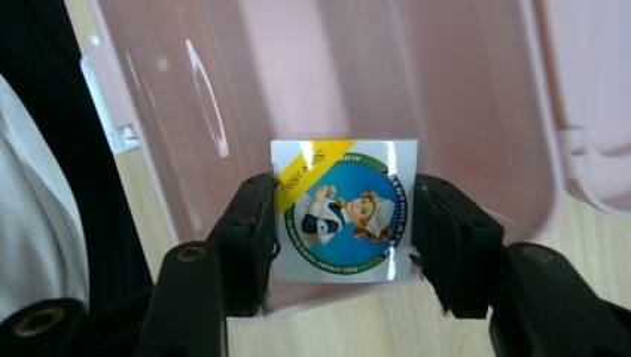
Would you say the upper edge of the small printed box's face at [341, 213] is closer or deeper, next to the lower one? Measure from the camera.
Closer.
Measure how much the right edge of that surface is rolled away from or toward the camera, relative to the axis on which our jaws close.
4 deg toward the camera.
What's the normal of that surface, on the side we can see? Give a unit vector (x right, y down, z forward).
x=-0.07, y=0.15, z=-0.99
